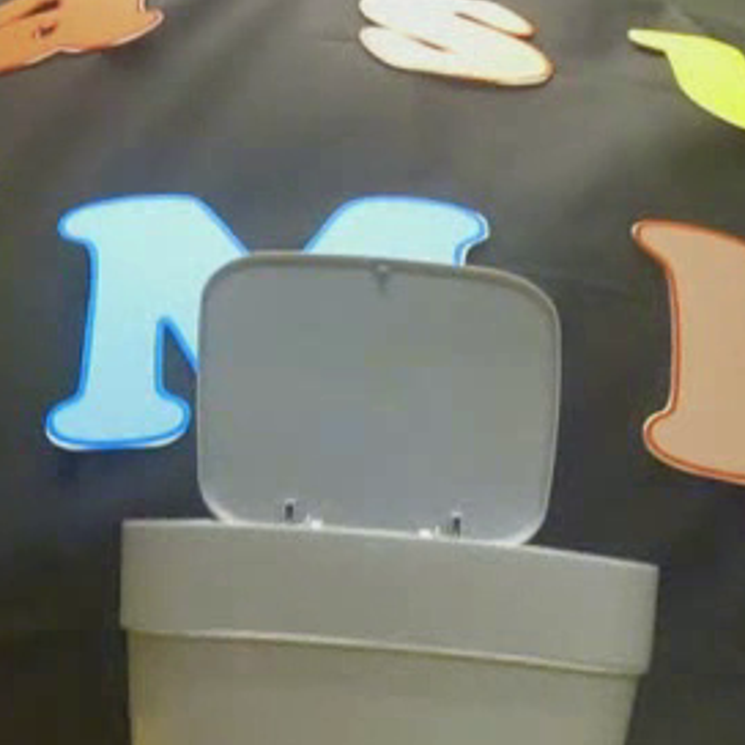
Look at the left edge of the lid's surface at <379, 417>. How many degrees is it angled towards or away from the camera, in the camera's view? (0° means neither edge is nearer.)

3° towards the camera

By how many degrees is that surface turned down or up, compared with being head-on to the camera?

2° up

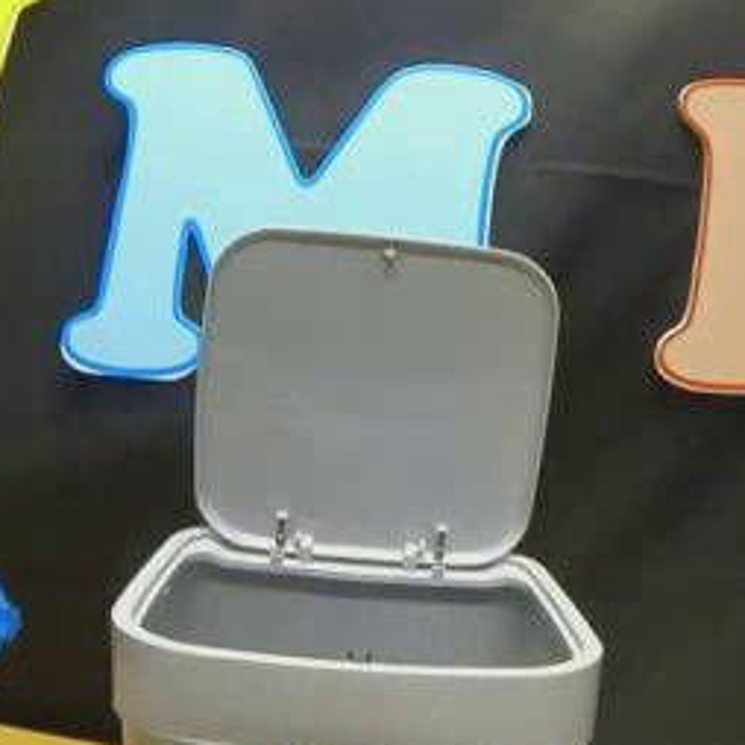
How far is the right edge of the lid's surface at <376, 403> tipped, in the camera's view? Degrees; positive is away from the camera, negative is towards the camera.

0

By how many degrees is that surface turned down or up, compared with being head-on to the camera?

15° down

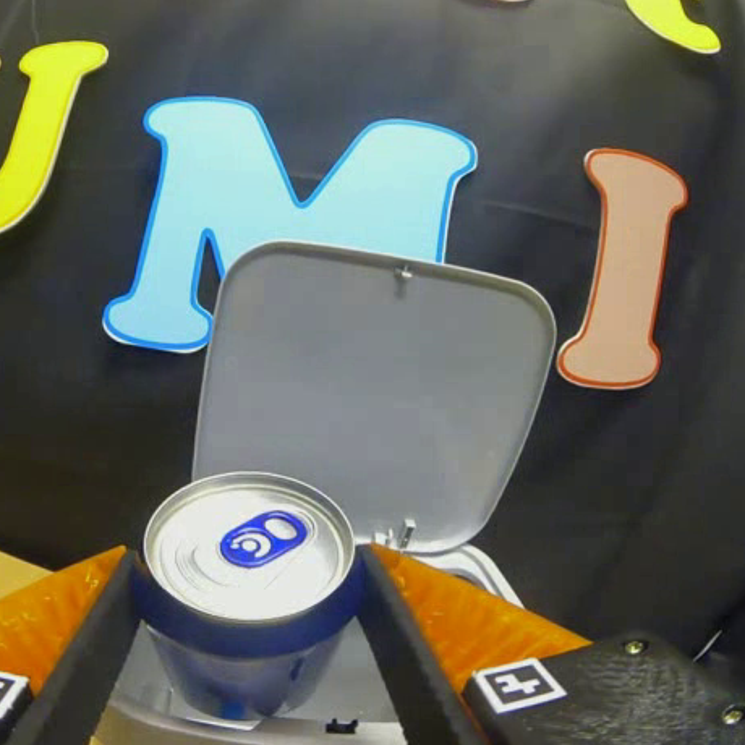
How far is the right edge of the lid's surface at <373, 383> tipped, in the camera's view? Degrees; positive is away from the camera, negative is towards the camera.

5

